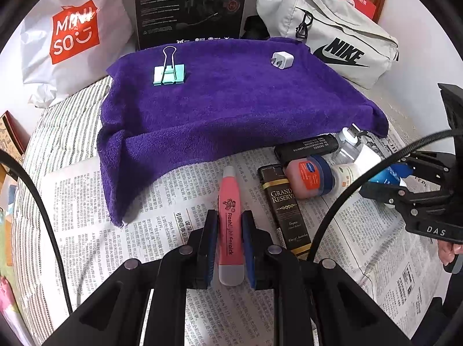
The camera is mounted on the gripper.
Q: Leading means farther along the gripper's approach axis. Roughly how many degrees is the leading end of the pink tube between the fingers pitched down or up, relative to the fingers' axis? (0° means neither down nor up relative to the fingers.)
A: 47° up.
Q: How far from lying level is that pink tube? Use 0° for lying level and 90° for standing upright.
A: 3°.
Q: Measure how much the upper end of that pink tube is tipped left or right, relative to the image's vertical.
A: 1° left.
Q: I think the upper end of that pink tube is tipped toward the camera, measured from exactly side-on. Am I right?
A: No.
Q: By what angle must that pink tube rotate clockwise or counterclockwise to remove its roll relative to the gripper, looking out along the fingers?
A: Turn it 1° clockwise.
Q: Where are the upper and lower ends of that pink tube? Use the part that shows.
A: [229, 166] and [231, 285]
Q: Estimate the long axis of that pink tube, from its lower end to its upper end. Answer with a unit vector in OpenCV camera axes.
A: [-0.02, -0.89, 0.45]
